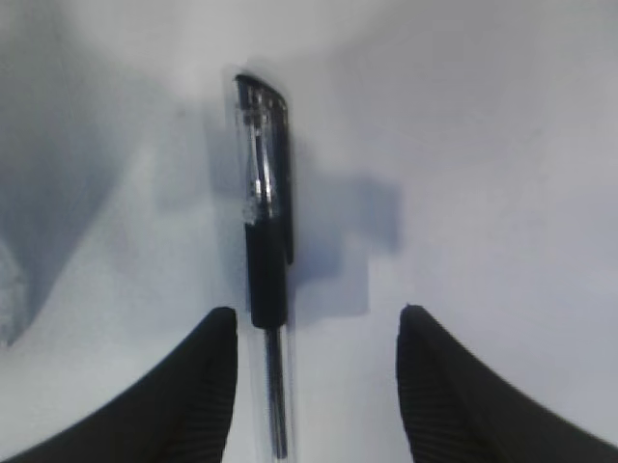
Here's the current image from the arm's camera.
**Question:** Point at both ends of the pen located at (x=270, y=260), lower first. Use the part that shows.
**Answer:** (x=277, y=462) and (x=262, y=74)

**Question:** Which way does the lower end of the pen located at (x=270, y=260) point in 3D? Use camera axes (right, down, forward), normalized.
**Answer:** (0.01, 0.94, 0.33)

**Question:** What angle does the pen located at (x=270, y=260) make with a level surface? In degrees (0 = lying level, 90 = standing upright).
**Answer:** 2 degrees.

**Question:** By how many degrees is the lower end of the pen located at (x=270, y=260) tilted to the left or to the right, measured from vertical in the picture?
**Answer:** 2 degrees right.

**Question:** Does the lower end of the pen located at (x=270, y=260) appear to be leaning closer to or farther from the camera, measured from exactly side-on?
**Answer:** Farther.

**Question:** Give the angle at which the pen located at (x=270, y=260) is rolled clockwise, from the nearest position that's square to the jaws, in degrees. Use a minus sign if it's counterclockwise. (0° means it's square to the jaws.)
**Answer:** -1

